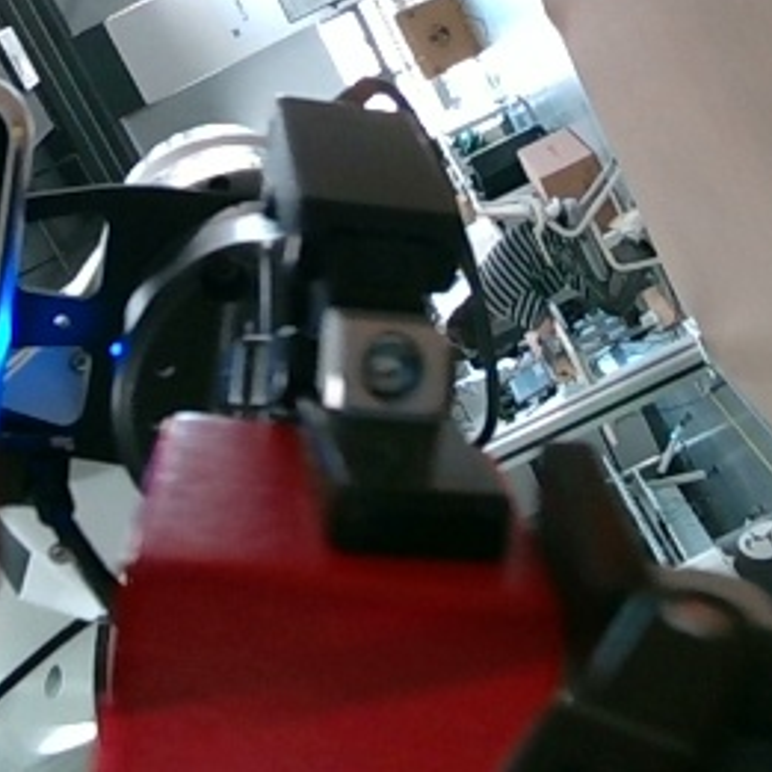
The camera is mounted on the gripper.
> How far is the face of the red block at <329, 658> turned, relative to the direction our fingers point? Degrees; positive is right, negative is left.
-1
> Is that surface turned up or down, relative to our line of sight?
down
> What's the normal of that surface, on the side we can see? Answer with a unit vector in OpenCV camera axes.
[0.02, 0.16, -0.99]
